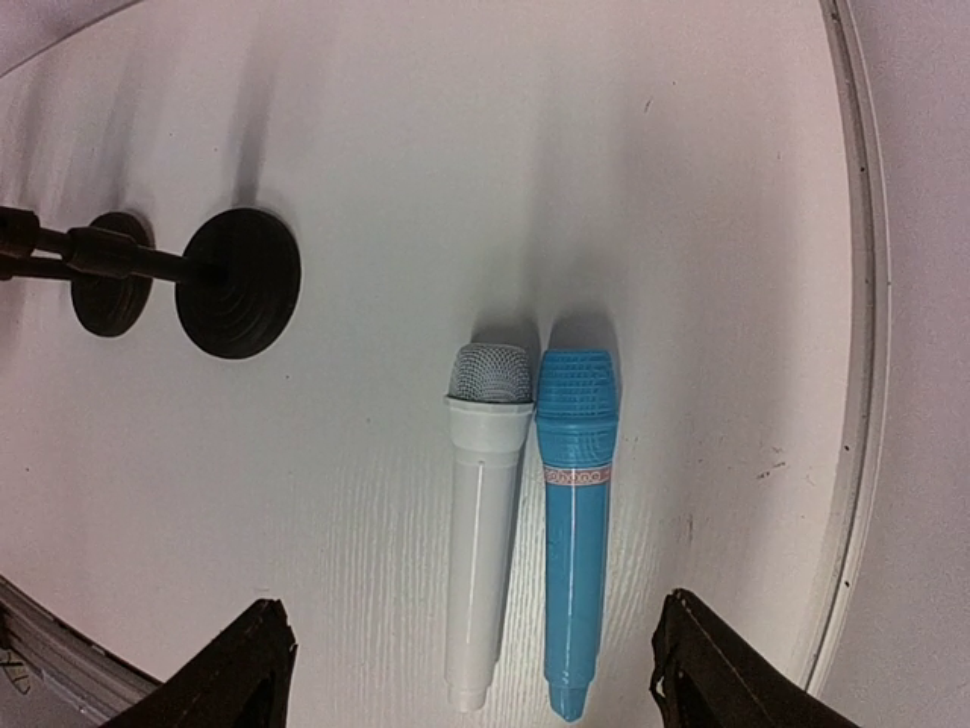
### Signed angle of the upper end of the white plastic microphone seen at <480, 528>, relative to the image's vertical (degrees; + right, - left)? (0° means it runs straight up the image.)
4

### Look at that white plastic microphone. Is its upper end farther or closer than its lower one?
closer

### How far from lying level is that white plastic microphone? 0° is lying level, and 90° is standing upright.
7 deg

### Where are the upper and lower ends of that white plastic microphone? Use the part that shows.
<493, 344> and <466, 712>

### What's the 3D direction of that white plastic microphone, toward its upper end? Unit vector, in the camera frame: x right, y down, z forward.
[0.06, -0.99, -0.12]

